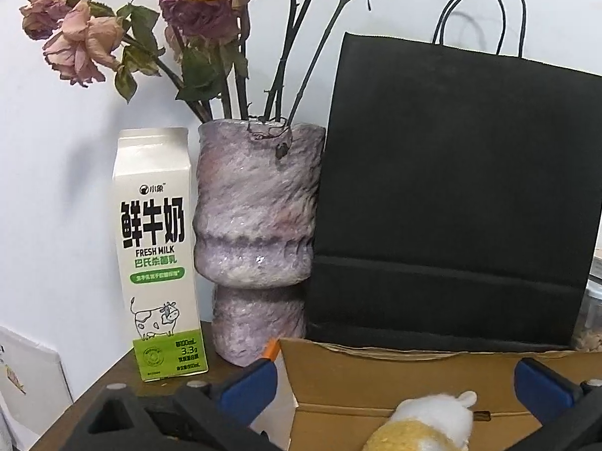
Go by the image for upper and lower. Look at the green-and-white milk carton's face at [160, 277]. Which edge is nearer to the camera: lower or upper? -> The upper edge.
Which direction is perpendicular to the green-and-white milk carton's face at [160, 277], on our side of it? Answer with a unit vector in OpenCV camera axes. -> [0.36, 0.18, -0.91]
